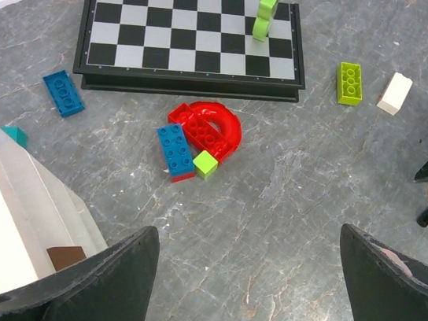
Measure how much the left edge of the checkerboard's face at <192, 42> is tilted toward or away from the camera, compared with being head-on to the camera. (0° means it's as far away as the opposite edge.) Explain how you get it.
Normal (right, down, forward): [0.04, -0.38, -0.92]
Result: 0°

